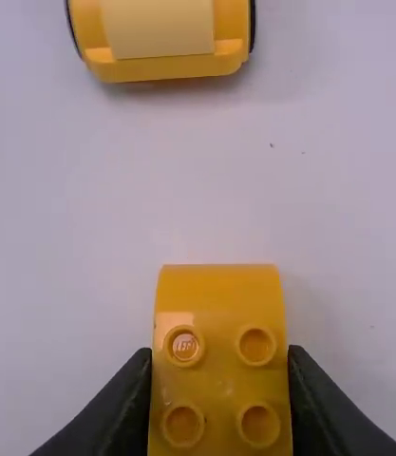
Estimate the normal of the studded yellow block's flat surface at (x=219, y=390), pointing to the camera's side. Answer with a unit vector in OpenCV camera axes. (-0.04, -0.33, -0.94)
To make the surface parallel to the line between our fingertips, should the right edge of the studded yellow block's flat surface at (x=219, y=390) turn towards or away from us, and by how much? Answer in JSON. {"turn": "towards", "degrees": 1}
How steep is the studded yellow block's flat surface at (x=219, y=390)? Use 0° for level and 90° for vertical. 2 deg.
